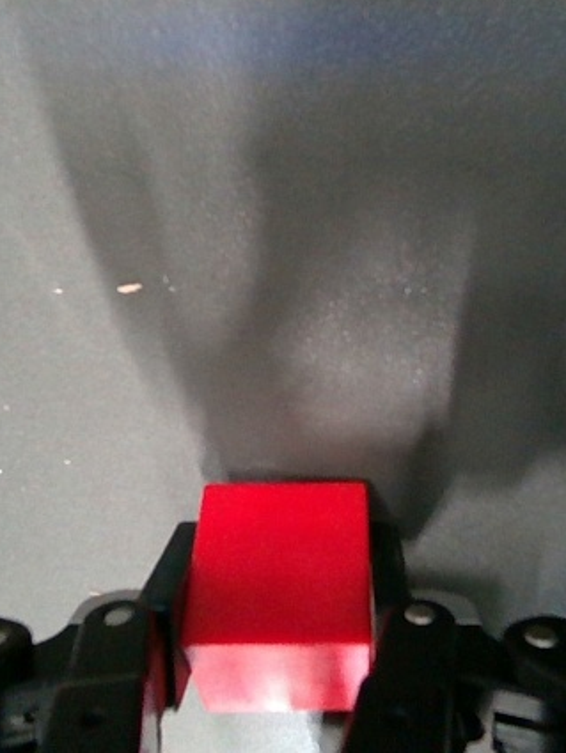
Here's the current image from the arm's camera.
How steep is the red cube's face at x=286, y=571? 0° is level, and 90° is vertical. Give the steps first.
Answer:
Normal (right, down, forward): (-0.03, -0.68, -0.74)
Up: (-0.22, 0.65, -0.73)
Result: 84 deg
